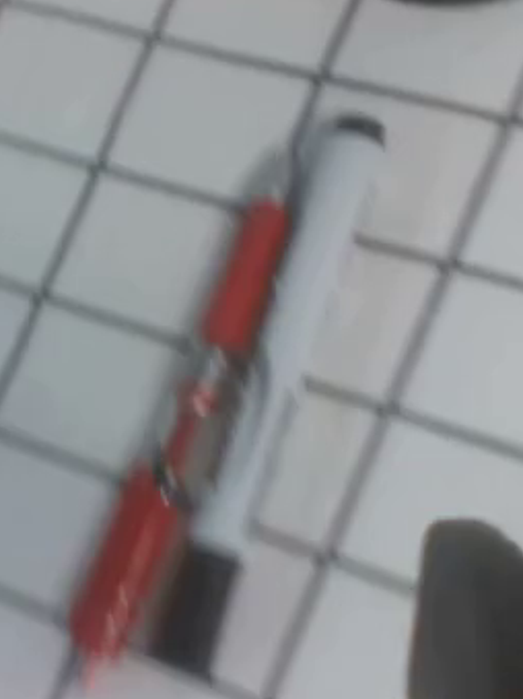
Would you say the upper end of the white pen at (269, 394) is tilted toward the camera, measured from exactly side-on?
no
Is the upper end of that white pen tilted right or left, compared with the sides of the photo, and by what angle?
20 degrees right
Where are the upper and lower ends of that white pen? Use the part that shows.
(369, 118) and (174, 665)
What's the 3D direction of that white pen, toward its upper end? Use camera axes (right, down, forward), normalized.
x=0.32, y=-0.91, z=0.26
